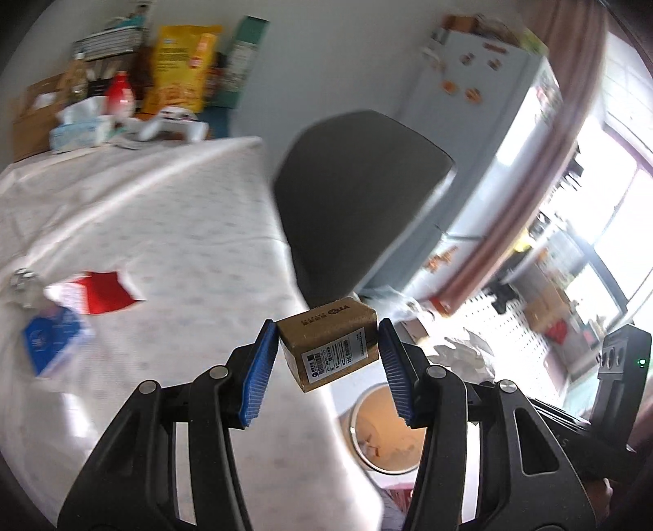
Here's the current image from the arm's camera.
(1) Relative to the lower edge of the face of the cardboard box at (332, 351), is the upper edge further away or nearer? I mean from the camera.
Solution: Nearer
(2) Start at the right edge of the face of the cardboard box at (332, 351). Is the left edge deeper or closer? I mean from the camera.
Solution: Closer
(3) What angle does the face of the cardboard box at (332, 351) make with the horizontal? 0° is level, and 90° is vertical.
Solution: 57°
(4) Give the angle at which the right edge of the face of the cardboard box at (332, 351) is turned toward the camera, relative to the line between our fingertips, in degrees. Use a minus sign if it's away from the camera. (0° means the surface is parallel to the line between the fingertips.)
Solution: -23
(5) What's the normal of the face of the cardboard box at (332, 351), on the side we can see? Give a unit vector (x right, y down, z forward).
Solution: x=0.41, y=0.23, z=-0.88
